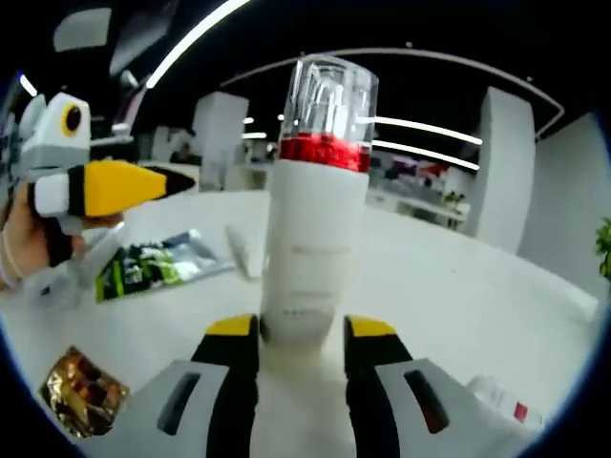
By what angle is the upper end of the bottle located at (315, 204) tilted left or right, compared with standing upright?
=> 1 degree left
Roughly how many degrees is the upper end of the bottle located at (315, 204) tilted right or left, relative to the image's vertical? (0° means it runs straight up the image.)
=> 8 degrees right
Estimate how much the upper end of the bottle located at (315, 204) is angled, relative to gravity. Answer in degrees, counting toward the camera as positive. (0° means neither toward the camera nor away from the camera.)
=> -3
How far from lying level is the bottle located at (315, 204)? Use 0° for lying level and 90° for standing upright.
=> 87 degrees
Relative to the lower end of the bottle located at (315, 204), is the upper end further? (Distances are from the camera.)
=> no
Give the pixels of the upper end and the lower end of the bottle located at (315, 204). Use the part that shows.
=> (334, 57) and (291, 353)
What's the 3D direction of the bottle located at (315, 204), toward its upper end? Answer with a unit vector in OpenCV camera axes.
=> x=0.13, y=-0.96, z=-0.25
